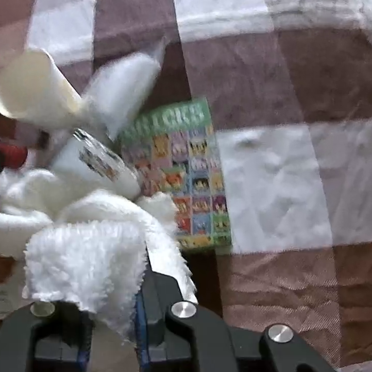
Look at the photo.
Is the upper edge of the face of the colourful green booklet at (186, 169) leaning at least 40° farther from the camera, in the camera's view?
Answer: Nope
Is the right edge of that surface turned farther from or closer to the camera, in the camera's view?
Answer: Closer
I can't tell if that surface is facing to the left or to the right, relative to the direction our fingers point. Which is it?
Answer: Left
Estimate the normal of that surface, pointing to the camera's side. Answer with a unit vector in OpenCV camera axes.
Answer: (-0.18, -0.21, -0.96)
